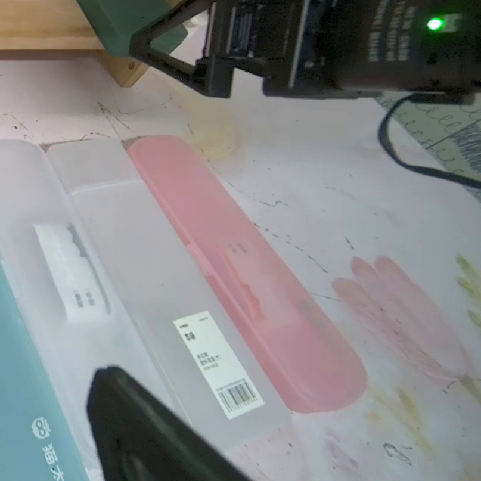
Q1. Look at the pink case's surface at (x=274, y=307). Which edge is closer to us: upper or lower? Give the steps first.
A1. Normal (right, down, forward): (0.67, -0.47, -0.57)
Result: Lower

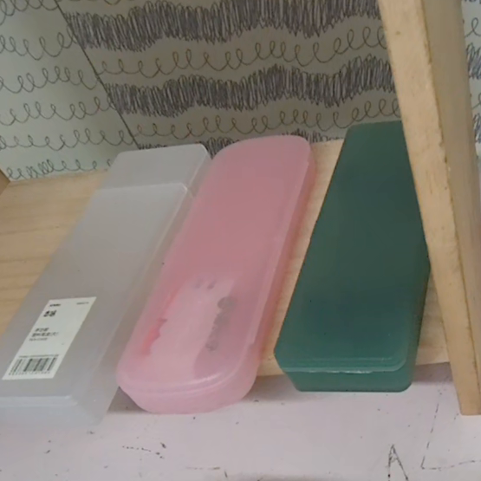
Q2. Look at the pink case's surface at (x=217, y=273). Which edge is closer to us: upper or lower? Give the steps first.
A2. Normal (right, down, forward): (-0.35, -0.75, -0.56)
Result: Lower

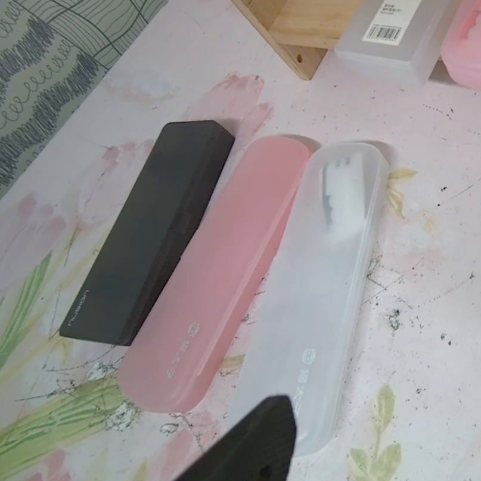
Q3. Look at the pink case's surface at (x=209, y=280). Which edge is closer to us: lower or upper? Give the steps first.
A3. Normal (right, down, forward): (-0.63, -0.39, -0.67)
Result: Lower

